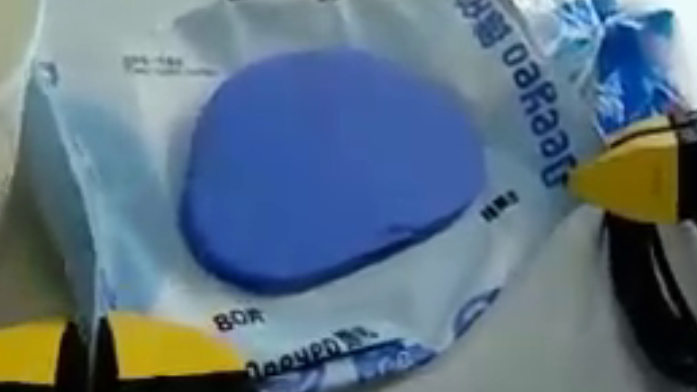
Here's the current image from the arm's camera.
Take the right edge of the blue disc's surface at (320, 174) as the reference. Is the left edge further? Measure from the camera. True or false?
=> False
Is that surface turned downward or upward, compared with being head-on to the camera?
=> Upward
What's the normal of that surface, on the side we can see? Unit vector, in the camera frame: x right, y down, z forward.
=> x=0.43, y=-0.42, z=-0.80
